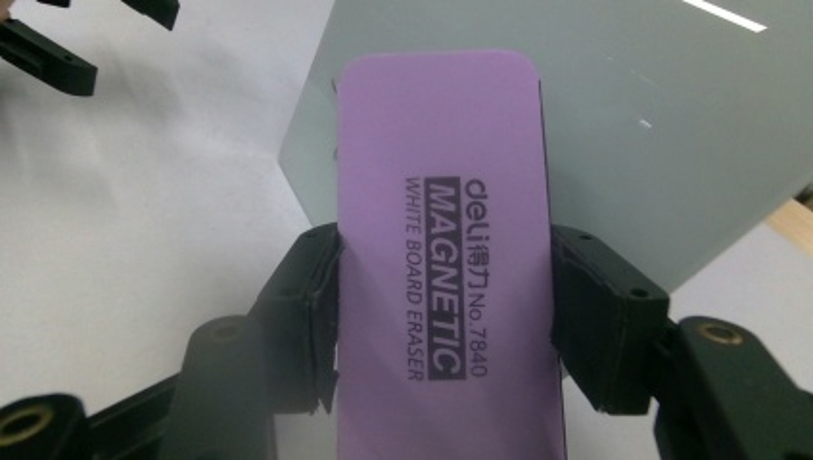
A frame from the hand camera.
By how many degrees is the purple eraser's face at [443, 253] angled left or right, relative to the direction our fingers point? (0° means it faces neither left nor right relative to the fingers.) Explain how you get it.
Normal (right, down, forward): [-0.07, -0.14, -0.99]
Fingers: [-0.01, -0.31, 0.95]
Result: 5 deg left

